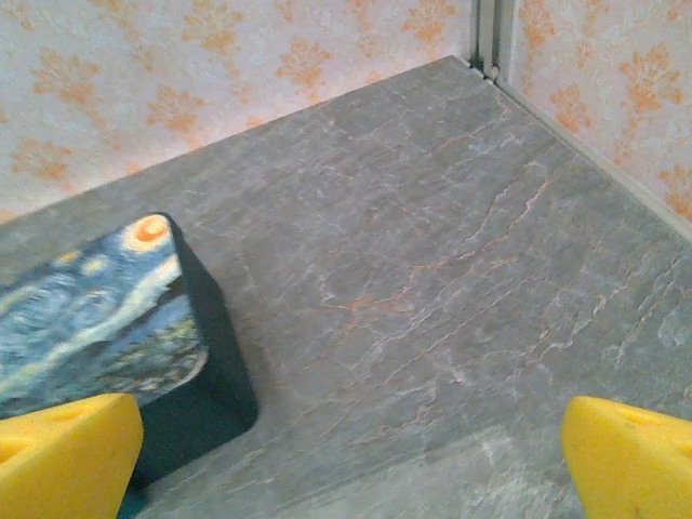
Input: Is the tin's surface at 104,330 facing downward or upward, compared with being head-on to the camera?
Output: Up
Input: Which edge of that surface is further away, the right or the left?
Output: Left
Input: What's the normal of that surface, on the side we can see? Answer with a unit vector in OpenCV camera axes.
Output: [-0.20, -0.61, -0.77]
